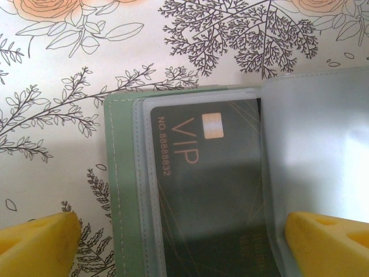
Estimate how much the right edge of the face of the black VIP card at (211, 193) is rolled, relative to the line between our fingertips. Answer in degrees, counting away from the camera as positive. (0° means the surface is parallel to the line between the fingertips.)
2
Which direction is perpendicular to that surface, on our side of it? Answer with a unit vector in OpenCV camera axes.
[0.02, -0.12, -0.99]
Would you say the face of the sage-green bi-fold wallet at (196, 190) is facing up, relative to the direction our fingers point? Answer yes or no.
Yes.
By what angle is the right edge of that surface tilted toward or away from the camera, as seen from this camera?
Away by 3 degrees.
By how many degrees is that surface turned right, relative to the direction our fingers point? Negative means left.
1
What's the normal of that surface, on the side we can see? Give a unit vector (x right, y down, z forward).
[0.00, -0.11, -0.99]
